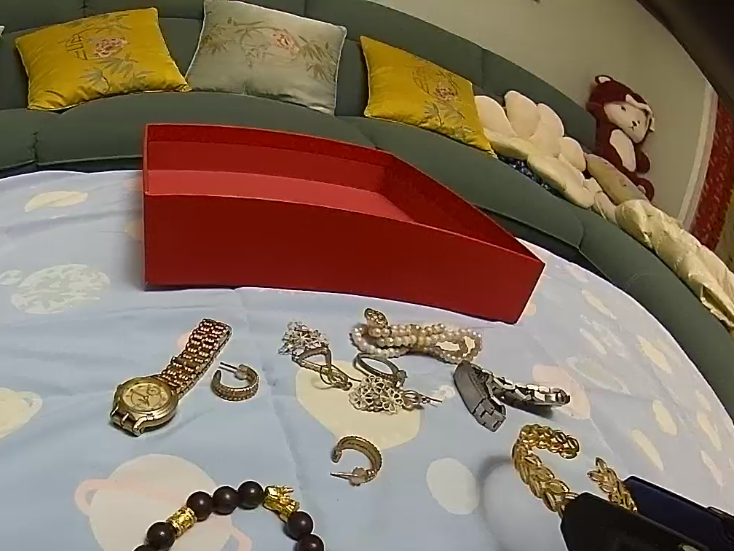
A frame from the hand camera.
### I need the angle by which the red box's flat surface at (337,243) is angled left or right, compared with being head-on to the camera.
Right by 20°.

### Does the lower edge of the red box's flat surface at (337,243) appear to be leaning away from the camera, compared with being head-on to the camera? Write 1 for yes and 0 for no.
1

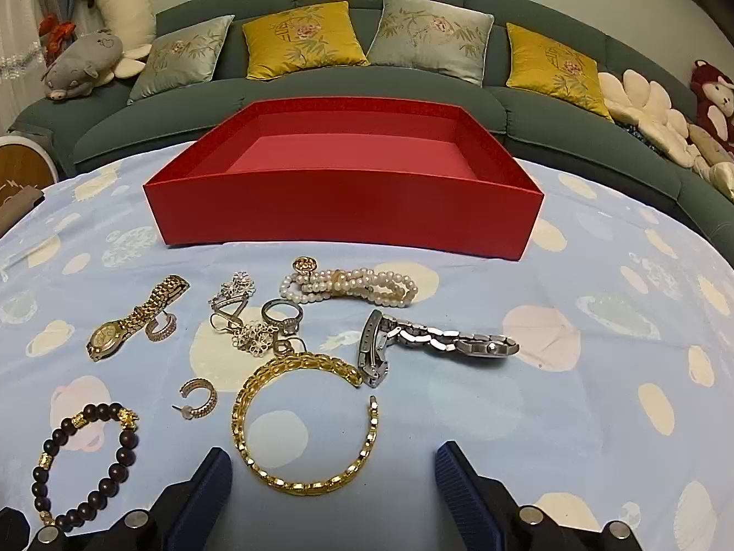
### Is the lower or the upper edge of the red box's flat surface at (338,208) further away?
The lower edge.

